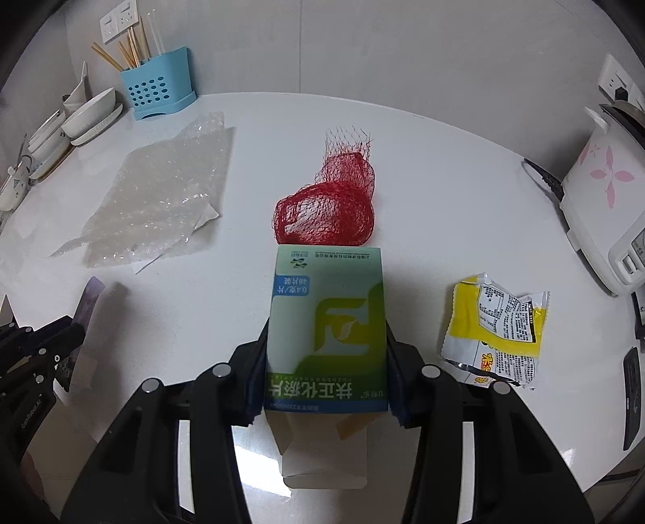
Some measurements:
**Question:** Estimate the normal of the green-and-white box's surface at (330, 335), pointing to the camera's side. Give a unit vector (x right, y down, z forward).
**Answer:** [0.02, -0.47, -0.88]

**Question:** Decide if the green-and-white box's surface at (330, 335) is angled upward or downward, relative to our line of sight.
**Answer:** Up

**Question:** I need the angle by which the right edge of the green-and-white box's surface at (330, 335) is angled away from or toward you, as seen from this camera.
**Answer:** 3° away

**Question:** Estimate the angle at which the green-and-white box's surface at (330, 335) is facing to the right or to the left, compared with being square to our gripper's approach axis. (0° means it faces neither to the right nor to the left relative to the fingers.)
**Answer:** 3° right

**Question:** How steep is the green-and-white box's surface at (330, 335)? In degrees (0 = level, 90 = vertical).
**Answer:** 4°

